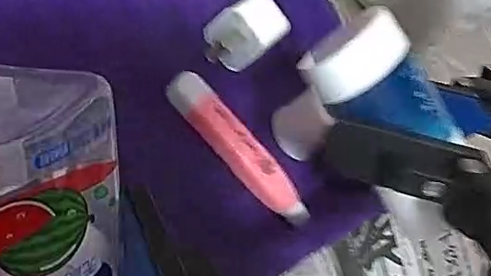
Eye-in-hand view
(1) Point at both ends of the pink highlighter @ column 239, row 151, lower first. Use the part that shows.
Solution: column 302, row 224 and column 174, row 79
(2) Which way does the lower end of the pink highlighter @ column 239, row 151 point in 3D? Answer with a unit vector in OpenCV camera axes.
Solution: (0.66, 0.73, 0.19)
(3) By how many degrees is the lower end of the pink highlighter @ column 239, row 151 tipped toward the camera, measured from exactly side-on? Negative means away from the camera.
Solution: -12
